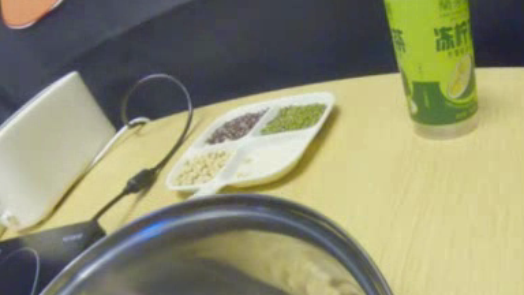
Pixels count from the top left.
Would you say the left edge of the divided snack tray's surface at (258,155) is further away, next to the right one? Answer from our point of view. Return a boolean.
true
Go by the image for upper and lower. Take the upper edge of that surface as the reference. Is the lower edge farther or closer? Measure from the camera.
closer
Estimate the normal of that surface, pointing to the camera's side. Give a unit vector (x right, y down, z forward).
x=-0.36, y=-0.81, z=-0.47
